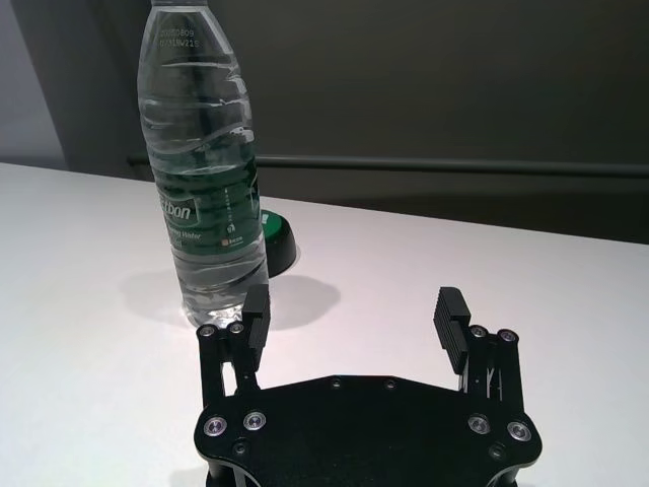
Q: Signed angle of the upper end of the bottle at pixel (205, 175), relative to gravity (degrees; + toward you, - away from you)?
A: -4
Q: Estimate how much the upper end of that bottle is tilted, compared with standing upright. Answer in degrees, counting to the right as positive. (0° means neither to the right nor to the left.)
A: 0
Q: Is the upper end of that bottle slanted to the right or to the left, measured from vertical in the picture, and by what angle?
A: To the left by 9°.
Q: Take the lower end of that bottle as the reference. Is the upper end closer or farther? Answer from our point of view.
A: Closer.
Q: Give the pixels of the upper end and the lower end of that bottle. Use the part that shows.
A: (178, 0) and (229, 326)
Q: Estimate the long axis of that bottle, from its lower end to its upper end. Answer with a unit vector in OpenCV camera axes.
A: [-0.02, -0.89, -0.45]
